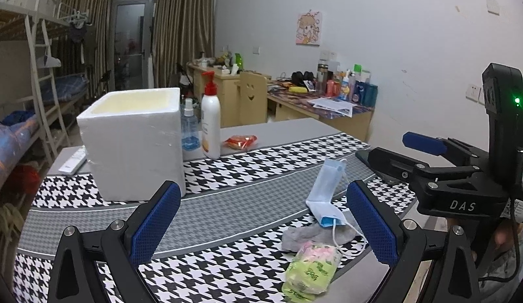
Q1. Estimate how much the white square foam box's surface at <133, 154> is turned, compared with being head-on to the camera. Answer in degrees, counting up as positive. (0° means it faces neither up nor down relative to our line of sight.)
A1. -30

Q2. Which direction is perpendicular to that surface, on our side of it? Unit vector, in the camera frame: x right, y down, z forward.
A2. [0.37, 0.47, -0.80]

